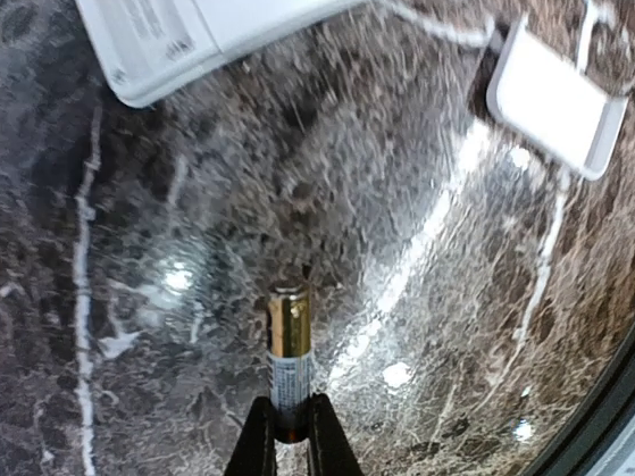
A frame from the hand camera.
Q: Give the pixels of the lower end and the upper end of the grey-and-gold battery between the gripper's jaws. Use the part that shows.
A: (291, 442) and (289, 282)
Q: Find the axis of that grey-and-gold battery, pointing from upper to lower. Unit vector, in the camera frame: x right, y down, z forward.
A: (0.00, 0.98, 0.21)
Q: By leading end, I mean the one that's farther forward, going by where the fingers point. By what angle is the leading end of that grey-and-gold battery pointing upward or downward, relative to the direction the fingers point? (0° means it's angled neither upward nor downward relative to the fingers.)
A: upward by 73 degrees
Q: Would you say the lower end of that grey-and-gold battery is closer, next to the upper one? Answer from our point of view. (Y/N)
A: N
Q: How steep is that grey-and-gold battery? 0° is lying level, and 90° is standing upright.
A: 2 degrees
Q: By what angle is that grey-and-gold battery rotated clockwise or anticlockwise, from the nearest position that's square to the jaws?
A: 0 degrees
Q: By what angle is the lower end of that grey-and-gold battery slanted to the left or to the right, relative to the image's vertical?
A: to the right by 1 degree
